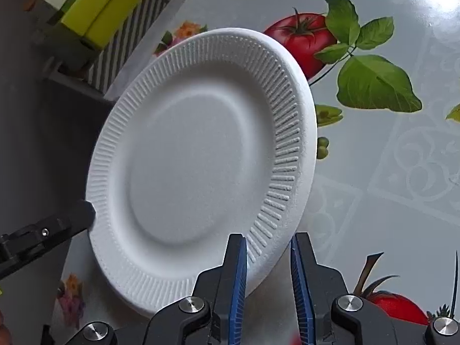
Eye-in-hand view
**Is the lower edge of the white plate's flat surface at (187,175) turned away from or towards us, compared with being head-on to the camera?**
towards

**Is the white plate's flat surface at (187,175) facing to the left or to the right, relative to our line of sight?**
left

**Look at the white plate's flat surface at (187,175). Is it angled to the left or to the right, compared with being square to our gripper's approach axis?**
left

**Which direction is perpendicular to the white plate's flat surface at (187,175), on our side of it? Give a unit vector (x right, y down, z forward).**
[-0.58, -0.27, -0.77]

